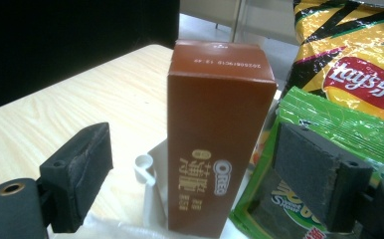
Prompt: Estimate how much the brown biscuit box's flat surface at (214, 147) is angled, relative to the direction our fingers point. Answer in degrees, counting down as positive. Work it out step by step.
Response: Normal (right, down, forward): (-0.09, 0.62, -0.78)
Fingers: (-0.09, -0.31, 0.95)
Result: 21

